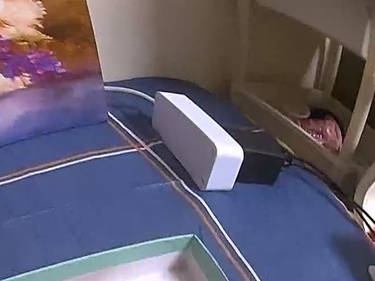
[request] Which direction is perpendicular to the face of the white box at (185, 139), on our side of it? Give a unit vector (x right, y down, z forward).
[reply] [-0.85, -0.02, -0.52]
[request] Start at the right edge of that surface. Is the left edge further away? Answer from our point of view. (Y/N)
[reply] Y
